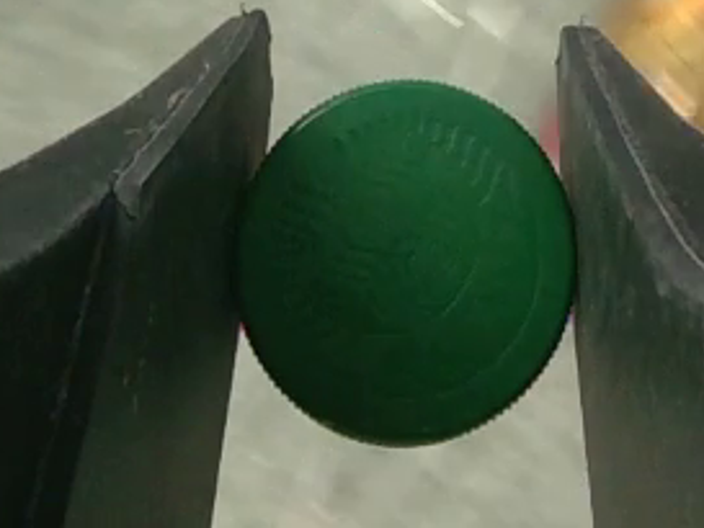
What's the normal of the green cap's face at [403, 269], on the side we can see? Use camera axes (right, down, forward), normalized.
x=-0.13, y=0.01, z=-0.99
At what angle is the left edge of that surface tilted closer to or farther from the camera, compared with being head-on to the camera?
5° farther
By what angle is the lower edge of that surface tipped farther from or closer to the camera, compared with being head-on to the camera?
1° farther
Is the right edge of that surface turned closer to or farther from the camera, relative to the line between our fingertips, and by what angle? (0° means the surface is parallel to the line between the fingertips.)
2° closer
